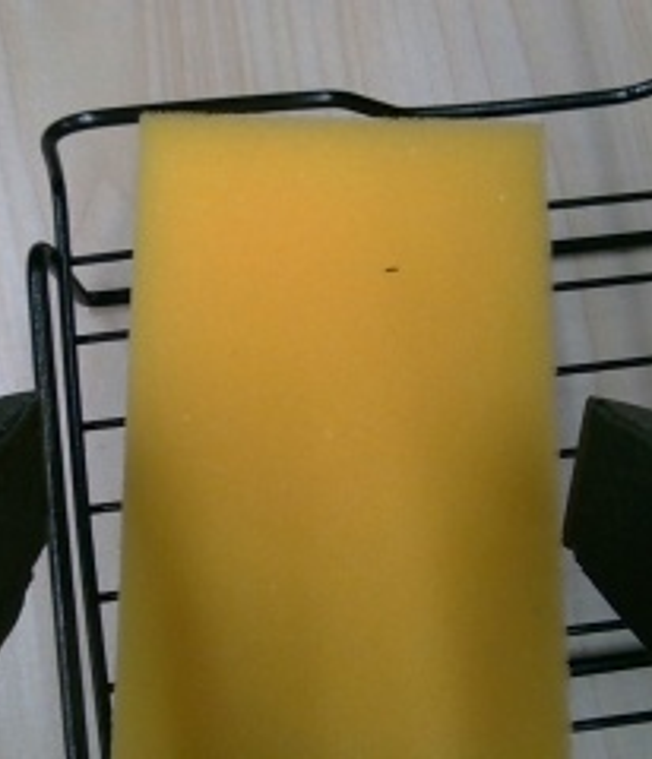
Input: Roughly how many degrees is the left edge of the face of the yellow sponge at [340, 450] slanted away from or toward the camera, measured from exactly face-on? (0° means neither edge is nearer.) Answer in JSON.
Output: {"direction": "toward", "degrees": 7}
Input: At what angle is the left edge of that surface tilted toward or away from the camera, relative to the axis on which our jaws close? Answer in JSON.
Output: {"direction": "away", "degrees": 2}
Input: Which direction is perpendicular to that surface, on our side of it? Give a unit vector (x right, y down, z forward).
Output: x=0.10, y=-0.13, z=-0.99
